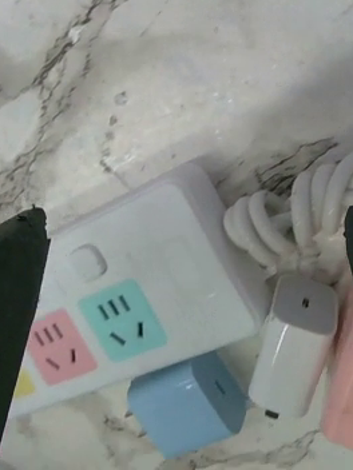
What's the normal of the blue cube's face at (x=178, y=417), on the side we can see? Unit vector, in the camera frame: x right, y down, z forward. (-0.35, 0.37, -0.86)
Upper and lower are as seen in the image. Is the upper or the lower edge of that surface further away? Lower
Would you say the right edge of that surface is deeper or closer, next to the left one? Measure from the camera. Closer
